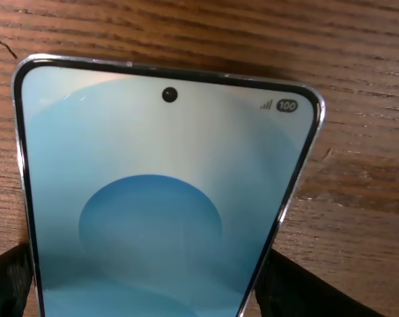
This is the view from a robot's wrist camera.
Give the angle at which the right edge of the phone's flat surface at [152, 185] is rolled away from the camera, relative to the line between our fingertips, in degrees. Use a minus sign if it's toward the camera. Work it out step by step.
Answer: Normal (right, down, forward): (0.15, 0.43, -0.89)
Line between the fingertips: (0.98, 0.01, 0.18)
Result: -1
